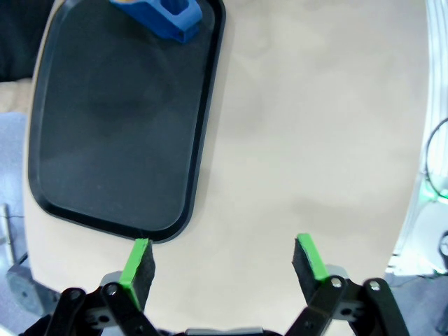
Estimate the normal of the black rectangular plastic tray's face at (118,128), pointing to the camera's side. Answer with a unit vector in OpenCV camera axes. (-0.05, 0.13, -0.99)
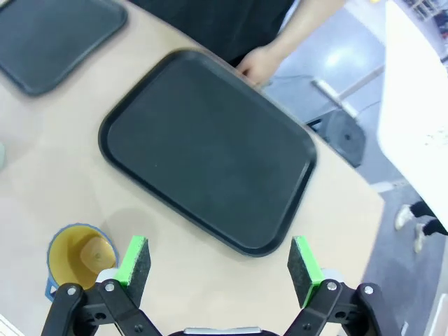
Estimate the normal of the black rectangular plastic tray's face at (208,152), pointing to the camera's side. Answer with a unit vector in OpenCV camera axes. (0.32, -0.23, -0.92)
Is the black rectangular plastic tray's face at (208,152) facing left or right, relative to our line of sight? Right.
